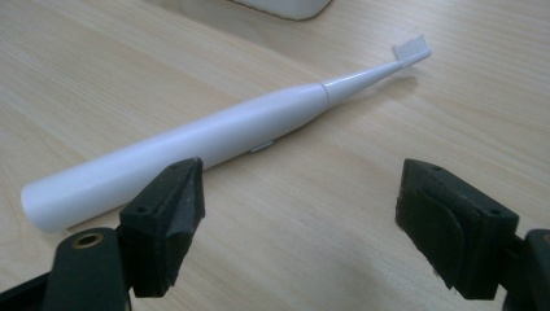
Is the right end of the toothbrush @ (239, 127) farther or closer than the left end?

Farther.

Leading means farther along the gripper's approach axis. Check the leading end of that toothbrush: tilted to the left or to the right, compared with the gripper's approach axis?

Right.

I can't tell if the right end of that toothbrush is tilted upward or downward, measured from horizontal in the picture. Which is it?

Up.

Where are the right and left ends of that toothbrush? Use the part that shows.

(431, 53) and (24, 211)

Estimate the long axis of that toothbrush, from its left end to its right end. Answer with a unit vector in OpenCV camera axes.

(0.90, -0.38, 0.23)

